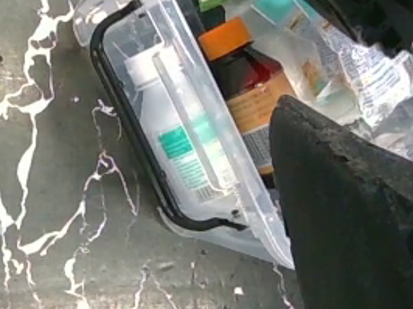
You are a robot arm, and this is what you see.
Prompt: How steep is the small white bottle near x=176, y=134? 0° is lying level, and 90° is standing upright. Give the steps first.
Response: Ends: upper x=142, y=52; lower x=211, y=221
Axis, lower to upper (right, down, forward): (-0.37, -0.91, -0.17)
Up: (0.47, -0.03, -0.88)
Result: 0°

